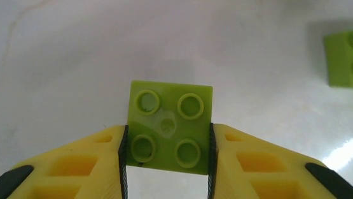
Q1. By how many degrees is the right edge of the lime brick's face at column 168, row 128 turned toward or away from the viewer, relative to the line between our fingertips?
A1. 3 degrees toward

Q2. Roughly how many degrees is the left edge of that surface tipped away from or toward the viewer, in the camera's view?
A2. 4 degrees away

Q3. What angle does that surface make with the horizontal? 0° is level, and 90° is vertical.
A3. 7 degrees

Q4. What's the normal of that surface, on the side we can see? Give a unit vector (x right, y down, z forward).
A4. x=-0.03, y=-0.02, z=-1.00

